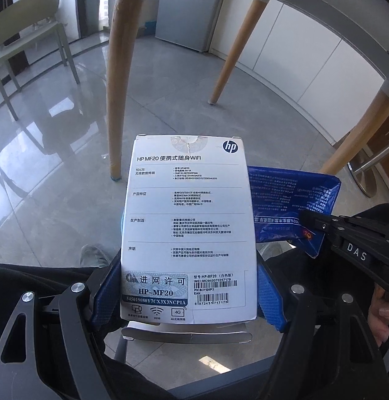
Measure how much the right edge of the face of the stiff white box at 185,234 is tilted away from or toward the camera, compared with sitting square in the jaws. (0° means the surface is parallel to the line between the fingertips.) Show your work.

Normal (right, down, forward): x=0.04, y=-0.29, z=-0.96
Line between the fingertips: x=1.00, y=0.01, z=0.05
Result: 0°

